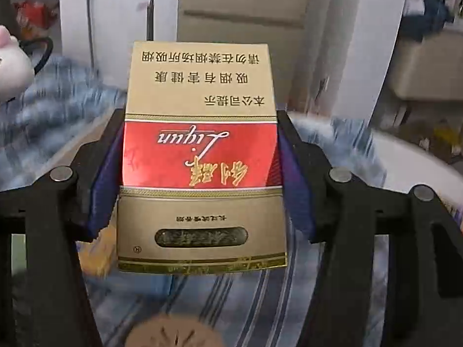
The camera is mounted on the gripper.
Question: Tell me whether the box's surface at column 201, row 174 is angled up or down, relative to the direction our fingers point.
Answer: up

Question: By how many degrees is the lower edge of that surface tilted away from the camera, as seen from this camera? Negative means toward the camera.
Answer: 0

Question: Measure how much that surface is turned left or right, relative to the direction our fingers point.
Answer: right by 3°

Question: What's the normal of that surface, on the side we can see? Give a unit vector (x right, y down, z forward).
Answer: (0.15, -0.01, -0.99)

